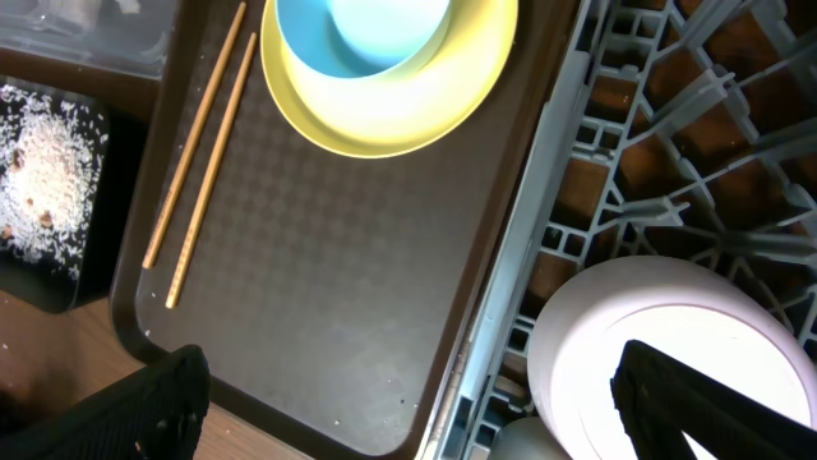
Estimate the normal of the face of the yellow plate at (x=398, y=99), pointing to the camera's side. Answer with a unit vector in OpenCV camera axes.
x=-0.28, y=0.00, z=-0.96

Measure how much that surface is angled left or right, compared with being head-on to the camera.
Left by 18 degrees

